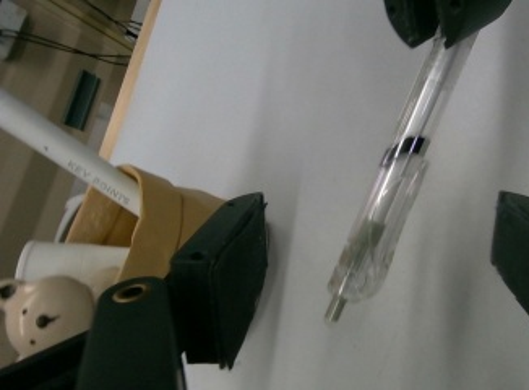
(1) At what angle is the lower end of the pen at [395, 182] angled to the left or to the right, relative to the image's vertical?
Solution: 22 degrees left.
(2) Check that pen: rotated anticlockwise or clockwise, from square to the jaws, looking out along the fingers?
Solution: Clockwise.
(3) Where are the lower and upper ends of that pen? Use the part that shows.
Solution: [337, 325] and [458, 27]
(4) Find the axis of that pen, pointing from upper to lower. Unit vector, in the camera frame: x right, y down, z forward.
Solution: (-0.33, 0.93, 0.17)
